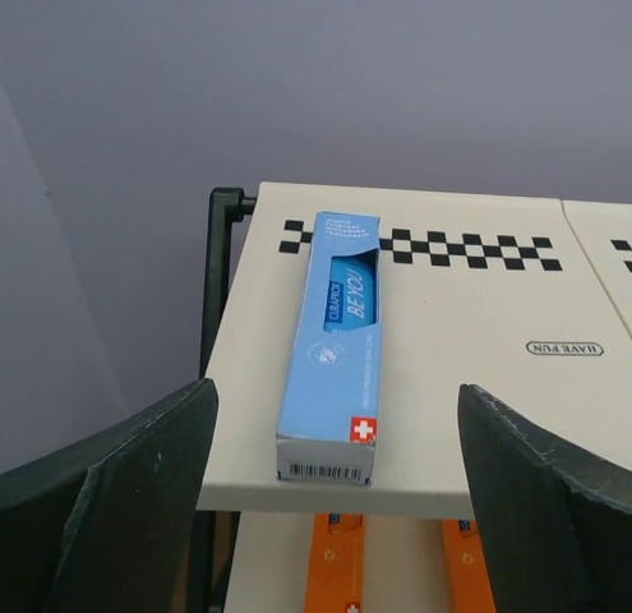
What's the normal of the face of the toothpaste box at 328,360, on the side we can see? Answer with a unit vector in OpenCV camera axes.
x=0.02, y=-0.77, z=-0.64
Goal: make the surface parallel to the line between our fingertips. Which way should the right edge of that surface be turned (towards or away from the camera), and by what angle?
Turn it towards the camera by 4°.
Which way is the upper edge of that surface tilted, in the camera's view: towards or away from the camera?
Away from the camera.
